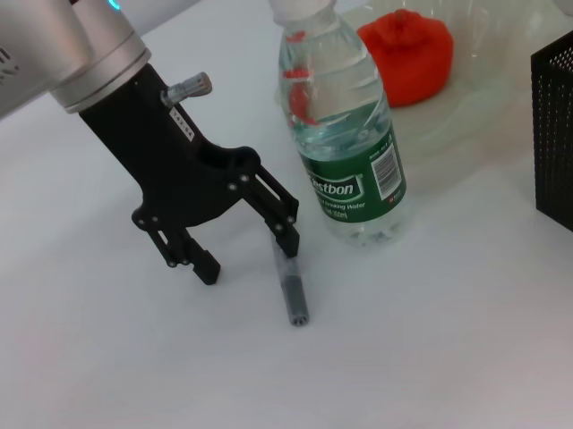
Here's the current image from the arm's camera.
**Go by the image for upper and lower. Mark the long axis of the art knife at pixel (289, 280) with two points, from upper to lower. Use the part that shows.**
(276, 236) and (302, 325)

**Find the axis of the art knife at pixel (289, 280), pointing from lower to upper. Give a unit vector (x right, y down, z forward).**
[-0.19, -0.55, 0.82]

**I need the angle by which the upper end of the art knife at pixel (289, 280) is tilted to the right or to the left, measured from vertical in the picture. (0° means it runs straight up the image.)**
16° left

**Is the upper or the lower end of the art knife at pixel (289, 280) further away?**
Upper

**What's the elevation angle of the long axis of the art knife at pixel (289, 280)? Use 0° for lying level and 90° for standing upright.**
6°

